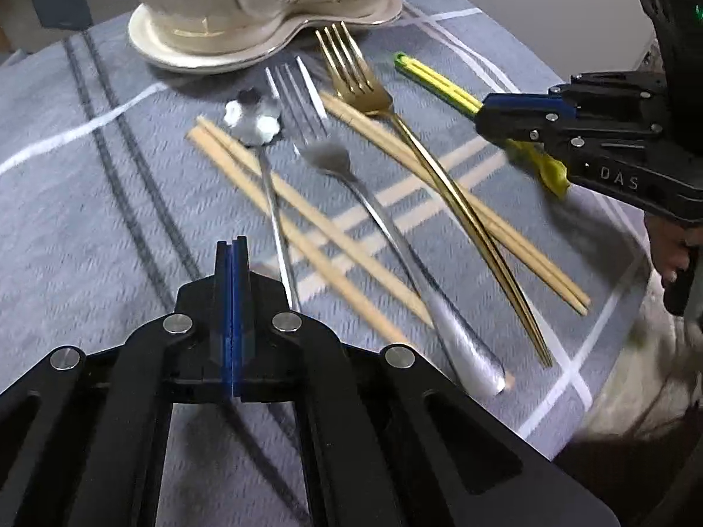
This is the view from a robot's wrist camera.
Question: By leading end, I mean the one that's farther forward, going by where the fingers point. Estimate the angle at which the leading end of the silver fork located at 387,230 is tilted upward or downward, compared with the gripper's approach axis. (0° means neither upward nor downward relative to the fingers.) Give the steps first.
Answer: Ends: upper 265,69; lower 491,398
Axis, lower to upper (right, down, forward): [-0.53, -0.83, 0.17]
Fingers: [-0.30, -0.52, 0.80]
Result: 37° up.

